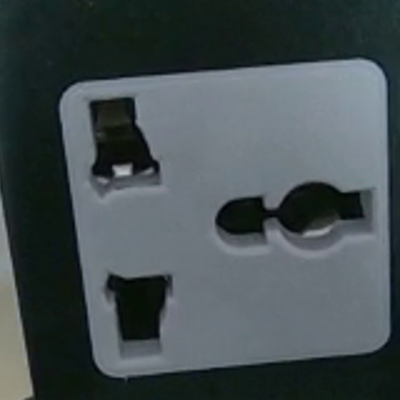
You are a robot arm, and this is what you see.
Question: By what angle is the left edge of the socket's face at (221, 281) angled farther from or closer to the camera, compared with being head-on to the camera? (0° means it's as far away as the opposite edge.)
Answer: Closer to the camera by 3 degrees.

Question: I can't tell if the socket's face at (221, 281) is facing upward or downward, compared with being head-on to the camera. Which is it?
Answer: Downward.

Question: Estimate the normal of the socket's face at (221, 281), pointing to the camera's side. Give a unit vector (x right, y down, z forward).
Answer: (0.04, 0.30, -0.95)

